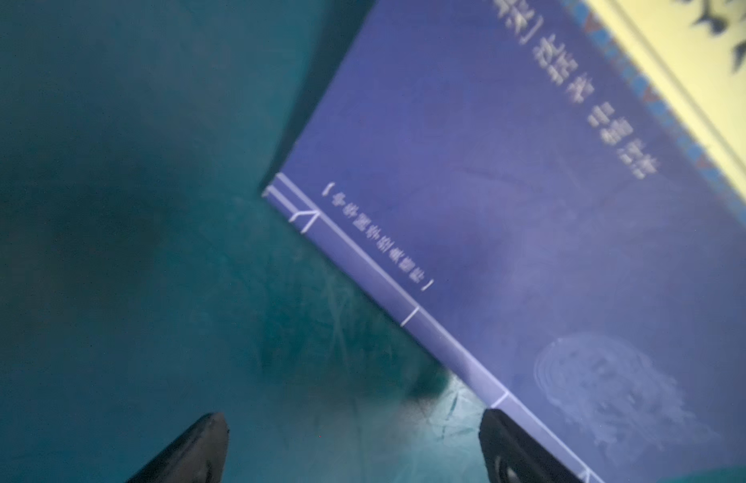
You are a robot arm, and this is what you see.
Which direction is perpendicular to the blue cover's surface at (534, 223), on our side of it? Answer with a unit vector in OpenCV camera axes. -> x=-0.02, y=0.26, z=-0.97
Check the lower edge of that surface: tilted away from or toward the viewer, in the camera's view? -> away from the viewer
